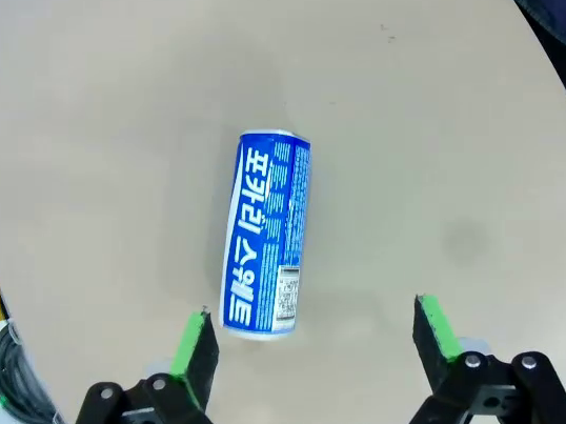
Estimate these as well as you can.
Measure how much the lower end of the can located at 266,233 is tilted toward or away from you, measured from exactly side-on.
0 deg
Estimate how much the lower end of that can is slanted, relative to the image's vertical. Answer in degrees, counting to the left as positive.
6
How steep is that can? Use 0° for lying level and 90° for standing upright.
1 deg
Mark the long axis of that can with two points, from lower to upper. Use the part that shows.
256,338 and 278,129
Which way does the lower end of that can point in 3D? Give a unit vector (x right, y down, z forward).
x=-0.11, y=0.99, z=-0.07
